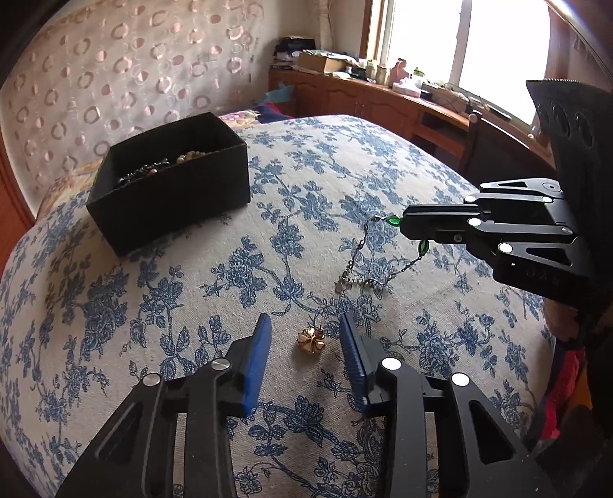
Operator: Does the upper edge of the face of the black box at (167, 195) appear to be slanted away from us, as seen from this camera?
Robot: No
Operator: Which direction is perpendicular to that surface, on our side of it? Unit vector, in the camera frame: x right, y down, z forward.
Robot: [0.53, 0.67, -0.52]
